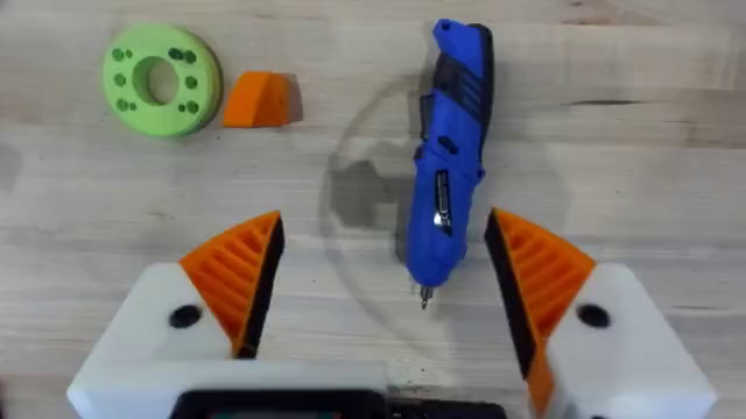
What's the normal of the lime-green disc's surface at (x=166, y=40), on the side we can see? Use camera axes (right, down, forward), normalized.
(-0.07, 0.21, -0.98)
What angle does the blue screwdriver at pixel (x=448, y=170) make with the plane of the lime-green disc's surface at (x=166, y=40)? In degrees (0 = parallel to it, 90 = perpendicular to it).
3°
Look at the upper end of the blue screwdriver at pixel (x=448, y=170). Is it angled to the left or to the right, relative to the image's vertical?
Right
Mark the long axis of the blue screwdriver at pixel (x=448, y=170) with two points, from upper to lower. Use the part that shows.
(x=473, y=21) and (x=425, y=309)
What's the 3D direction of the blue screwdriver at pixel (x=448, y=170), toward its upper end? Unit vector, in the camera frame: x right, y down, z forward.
(0.14, -0.98, -0.17)
